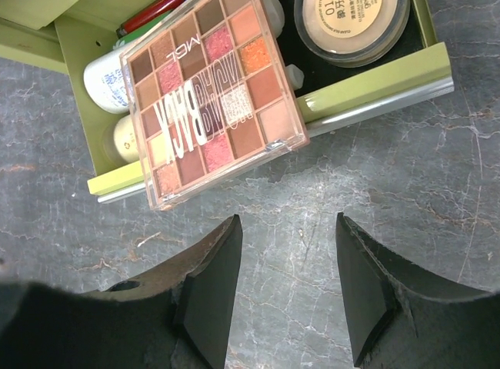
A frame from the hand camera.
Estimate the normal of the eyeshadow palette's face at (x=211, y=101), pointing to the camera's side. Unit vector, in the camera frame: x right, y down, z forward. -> (-0.55, -0.07, -0.84)
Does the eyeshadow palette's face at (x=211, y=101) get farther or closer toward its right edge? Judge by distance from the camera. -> closer
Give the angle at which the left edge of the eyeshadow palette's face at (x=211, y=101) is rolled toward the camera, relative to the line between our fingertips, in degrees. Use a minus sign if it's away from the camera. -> -26
